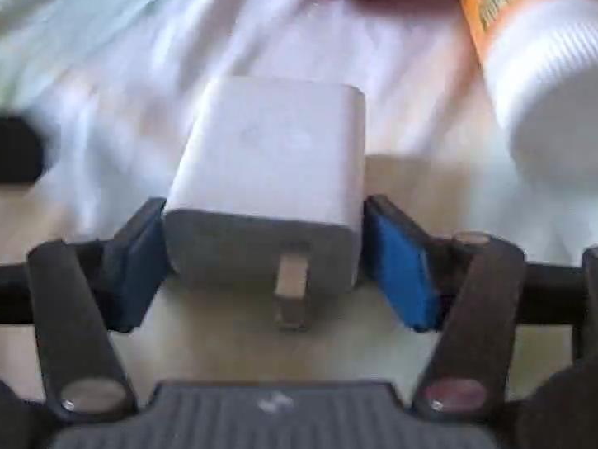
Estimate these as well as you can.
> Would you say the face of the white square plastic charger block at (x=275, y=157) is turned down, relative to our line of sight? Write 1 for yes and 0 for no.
0
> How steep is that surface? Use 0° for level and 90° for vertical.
2 degrees
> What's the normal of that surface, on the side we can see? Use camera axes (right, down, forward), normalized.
(0.00, -0.64, -0.77)
